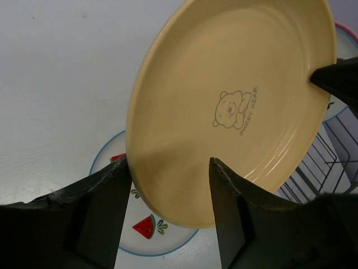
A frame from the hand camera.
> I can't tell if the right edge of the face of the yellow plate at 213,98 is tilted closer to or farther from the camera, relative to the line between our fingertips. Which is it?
farther
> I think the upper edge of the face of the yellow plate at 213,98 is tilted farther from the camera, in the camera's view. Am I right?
no
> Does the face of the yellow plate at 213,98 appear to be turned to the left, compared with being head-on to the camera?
no
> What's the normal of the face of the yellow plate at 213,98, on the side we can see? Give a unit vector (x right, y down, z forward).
x=0.52, y=0.29, z=-0.81
